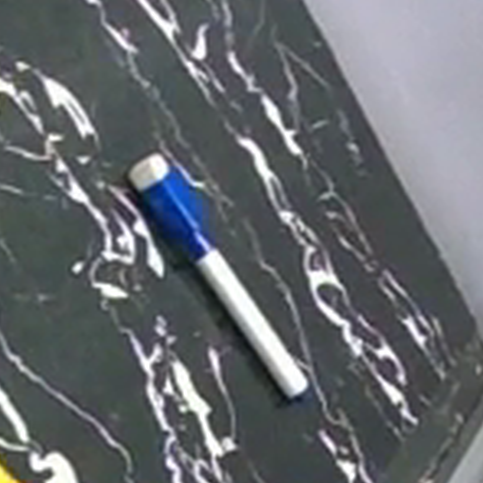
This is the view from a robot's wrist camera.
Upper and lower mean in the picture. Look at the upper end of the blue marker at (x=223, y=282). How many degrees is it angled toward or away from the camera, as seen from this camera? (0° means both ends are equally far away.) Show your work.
Ends: upper (x=141, y=161); lower (x=301, y=397)
Axis, lower to upper (right, down, forward): x=-0.55, y=-0.80, z=-0.26
Result: Toward by 16°.

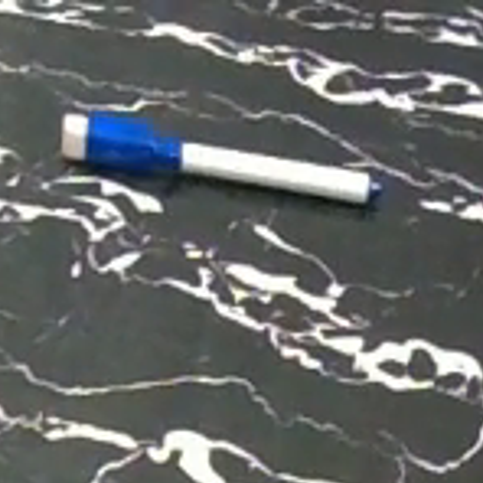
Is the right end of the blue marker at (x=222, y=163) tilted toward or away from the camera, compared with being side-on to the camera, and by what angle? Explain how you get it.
Ends: right (x=374, y=192); left (x=62, y=134)
Axis, left to right (right, down, forward): x=0.98, y=0.13, z=0.12
Result: Away by 6°.

